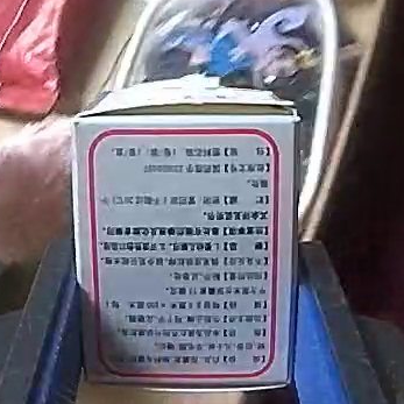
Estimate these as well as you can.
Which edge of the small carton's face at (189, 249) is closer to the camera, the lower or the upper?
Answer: upper
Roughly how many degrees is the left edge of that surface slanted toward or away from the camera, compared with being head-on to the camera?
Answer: 2° away
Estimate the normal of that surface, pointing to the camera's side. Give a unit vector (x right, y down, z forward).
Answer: x=-0.01, y=0.20, z=-0.98
